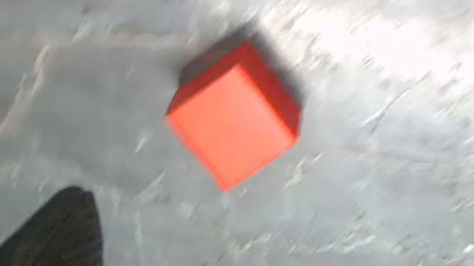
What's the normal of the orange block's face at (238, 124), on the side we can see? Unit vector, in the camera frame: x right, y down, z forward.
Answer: [-0.20, 0.55, -0.81]
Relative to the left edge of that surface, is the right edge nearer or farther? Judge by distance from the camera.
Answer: Nearer
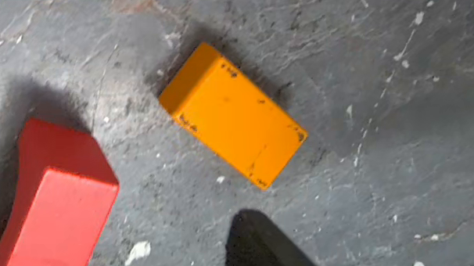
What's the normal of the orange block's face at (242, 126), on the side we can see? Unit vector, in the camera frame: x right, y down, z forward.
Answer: [0.53, 0.48, -0.70]
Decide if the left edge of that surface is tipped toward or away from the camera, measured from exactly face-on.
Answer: Toward
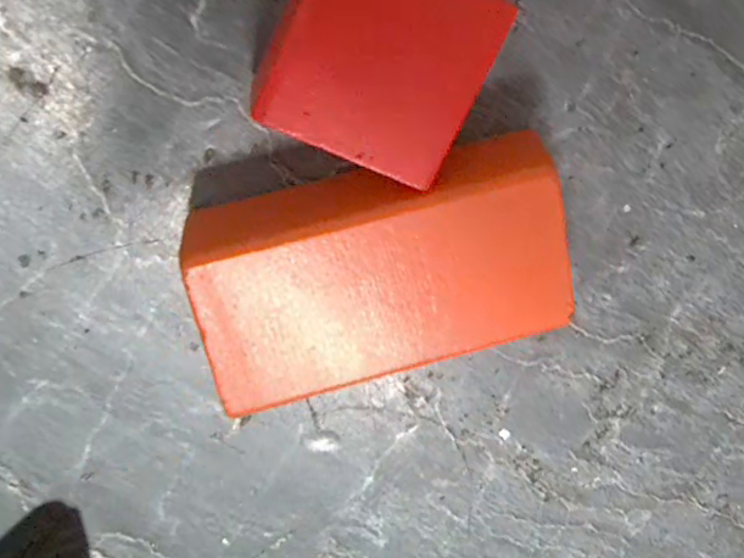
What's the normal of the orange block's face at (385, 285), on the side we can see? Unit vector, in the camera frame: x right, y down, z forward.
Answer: [0.11, 0.52, -0.85]
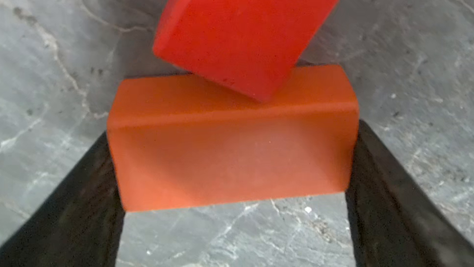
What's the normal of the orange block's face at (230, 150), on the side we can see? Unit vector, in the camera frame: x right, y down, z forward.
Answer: [0.04, 0.71, -0.70]
